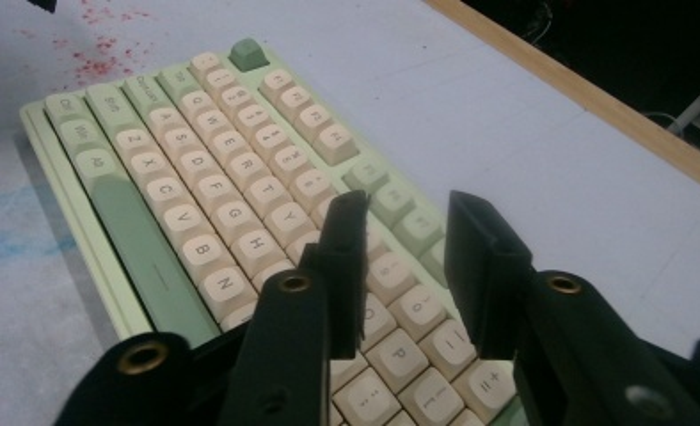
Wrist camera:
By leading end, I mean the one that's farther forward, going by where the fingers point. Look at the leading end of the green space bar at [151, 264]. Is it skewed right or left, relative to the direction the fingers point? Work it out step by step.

Ends: upper [103, 176]; lower [198, 346]
Axis, lower to upper (right, down, forward): (-0.61, -0.67, 0.44)
Fingers: (0.06, -0.31, 0.95)
Result: Left

